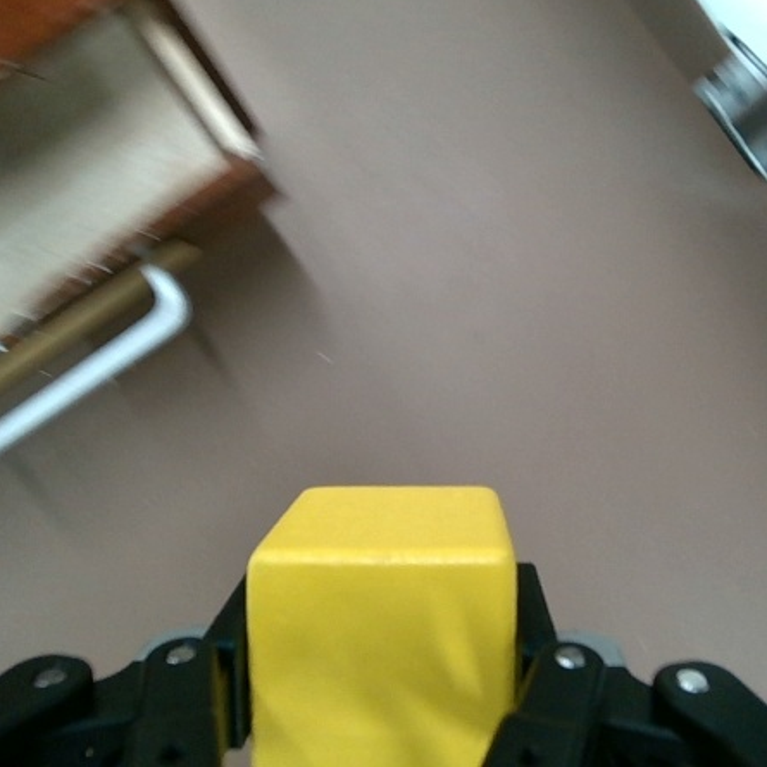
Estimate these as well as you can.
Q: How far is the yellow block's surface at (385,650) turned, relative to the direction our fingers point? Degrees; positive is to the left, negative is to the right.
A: -3
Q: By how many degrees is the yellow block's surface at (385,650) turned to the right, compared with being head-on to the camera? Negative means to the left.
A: -1
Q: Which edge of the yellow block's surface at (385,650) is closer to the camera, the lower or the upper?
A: the upper edge
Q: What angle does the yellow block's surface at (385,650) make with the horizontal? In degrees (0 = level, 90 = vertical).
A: 4°
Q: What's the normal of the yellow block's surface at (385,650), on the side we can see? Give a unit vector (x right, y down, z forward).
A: [-0.03, 0.08, -1.00]
